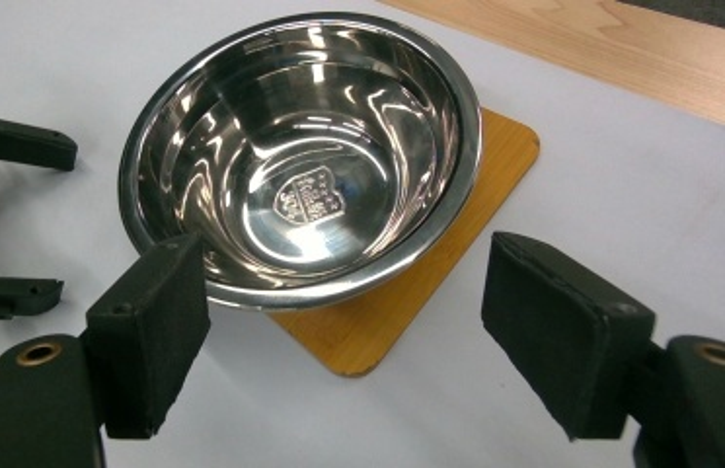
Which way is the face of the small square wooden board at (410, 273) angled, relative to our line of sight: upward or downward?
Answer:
up
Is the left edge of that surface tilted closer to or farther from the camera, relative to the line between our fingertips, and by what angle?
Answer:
farther by 11°
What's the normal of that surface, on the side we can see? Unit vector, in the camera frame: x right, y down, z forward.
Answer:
x=-0.08, y=-0.45, z=-0.89
